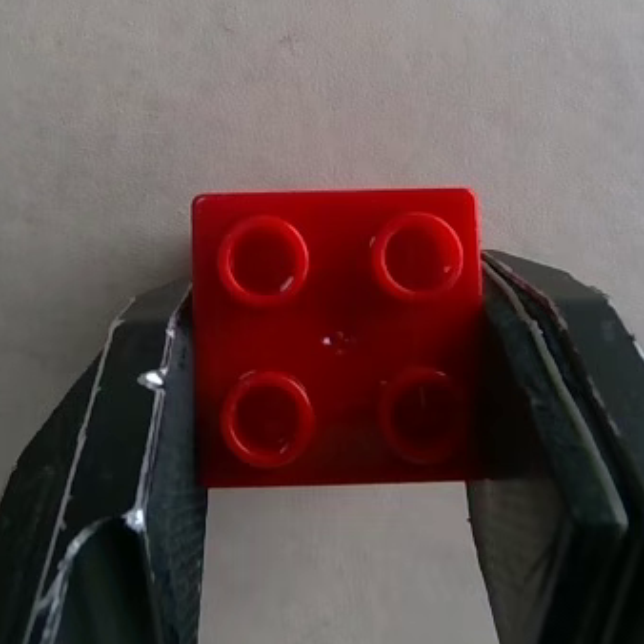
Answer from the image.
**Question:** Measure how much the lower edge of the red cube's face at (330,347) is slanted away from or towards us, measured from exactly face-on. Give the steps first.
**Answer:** Normal (right, down, forward): [0.02, 0.09, -1.00]
Result: away by 7 degrees

